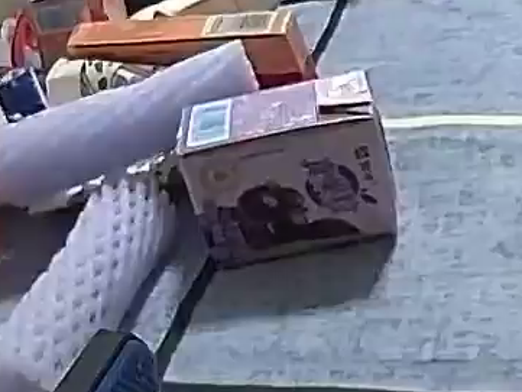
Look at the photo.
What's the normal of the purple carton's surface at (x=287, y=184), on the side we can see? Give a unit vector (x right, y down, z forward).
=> [-0.02, 0.51, -0.86]
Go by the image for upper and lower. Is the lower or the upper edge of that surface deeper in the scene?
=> The lower edge
